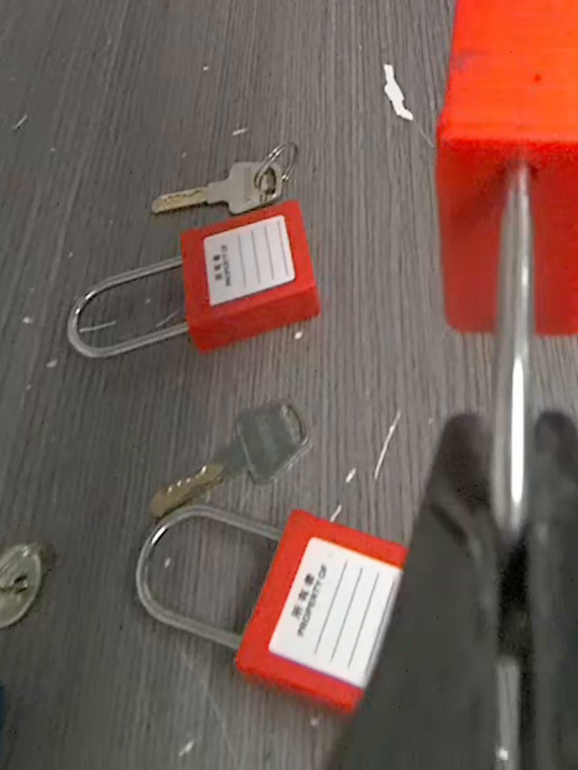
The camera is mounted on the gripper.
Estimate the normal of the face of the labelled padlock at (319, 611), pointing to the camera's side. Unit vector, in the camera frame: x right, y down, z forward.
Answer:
x=-0.19, y=-0.41, z=-0.89
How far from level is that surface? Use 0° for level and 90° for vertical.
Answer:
1 degree.
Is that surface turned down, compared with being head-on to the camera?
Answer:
Nope.
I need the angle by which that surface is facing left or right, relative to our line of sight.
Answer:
9 degrees left.
